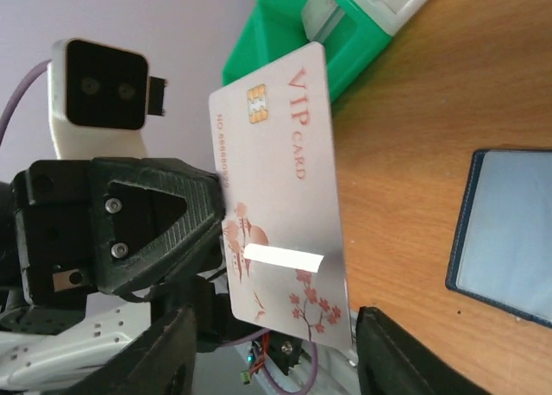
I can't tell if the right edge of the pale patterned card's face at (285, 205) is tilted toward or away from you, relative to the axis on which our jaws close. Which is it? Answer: toward
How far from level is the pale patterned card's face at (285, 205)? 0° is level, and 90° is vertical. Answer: 20 degrees
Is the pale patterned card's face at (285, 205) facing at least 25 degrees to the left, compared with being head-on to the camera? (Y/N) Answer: Y
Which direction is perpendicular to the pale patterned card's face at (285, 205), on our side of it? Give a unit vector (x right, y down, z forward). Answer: [-0.69, 0.08, -0.72]
